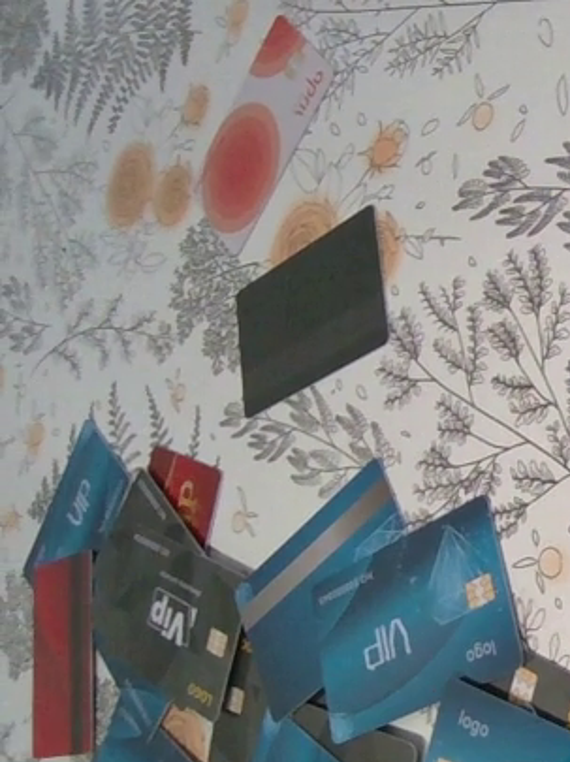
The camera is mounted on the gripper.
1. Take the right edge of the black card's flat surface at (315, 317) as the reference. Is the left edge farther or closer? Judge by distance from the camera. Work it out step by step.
Normal (right, down, forward): [-0.85, -0.14, -0.50]
Result: Farther.
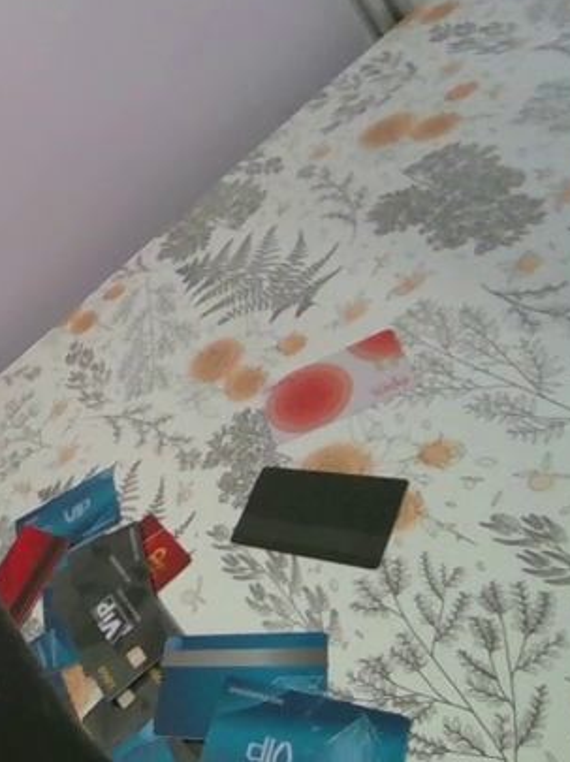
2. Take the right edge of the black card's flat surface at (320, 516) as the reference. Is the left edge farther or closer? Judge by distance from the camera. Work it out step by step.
Normal (right, down, forward): [-0.44, -0.63, -0.64]
Result: Farther.
